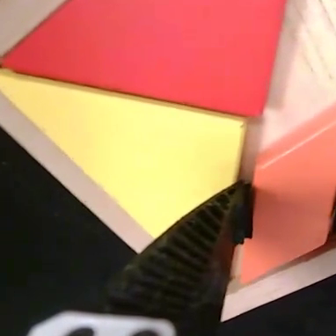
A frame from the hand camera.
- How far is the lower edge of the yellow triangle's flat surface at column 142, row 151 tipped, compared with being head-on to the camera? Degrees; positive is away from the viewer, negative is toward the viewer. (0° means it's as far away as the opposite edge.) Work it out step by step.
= Normal (right, down, forward): [-0.26, 0.56, -0.79]
Result: 34
